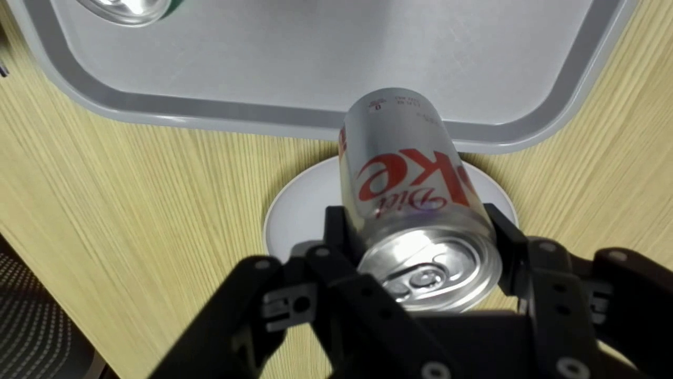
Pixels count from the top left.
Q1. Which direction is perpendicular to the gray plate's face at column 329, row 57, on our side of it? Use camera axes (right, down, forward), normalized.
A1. x=-0.06, y=0.66, z=-0.75

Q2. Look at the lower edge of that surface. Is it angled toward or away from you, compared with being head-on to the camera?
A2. away

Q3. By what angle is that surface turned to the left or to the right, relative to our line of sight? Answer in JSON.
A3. {"direction": "left", "degrees": 5}

